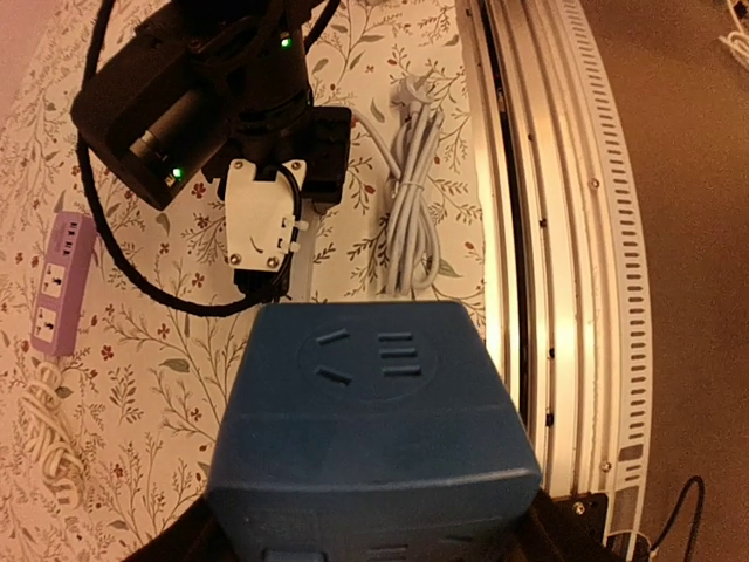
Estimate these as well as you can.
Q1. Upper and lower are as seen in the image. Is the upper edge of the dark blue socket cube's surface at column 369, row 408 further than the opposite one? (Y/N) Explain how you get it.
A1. Normal (right, down, forward): (0.02, -0.87, -0.49)
Result: Y

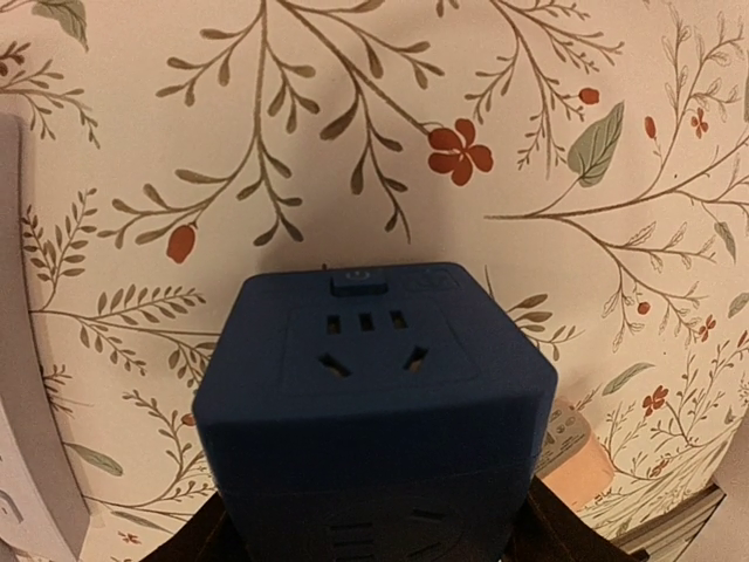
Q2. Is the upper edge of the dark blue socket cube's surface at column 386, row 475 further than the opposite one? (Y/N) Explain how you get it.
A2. Normal (right, down, forward): (0.11, 0.36, -0.93)
Result: N

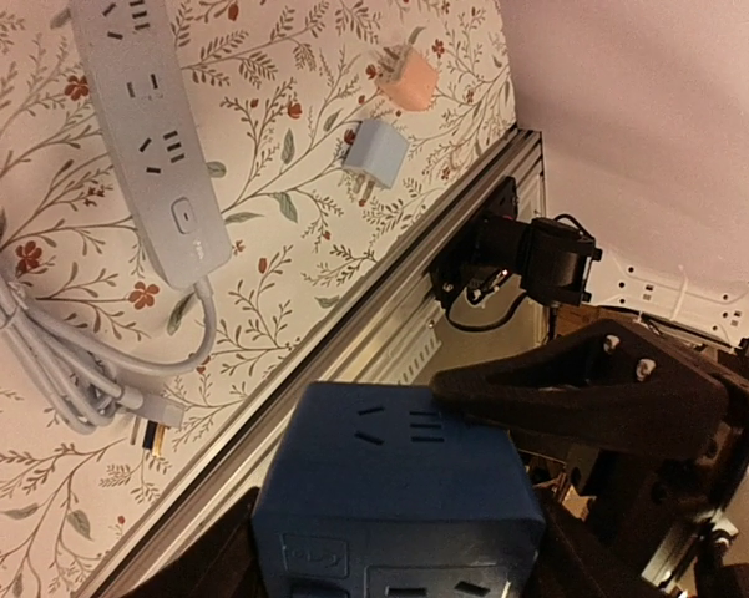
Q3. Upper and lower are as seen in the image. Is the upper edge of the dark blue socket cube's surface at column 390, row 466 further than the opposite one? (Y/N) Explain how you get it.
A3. Normal (right, down, forward): (0.02, -0.96, -0.28)
Result: Y

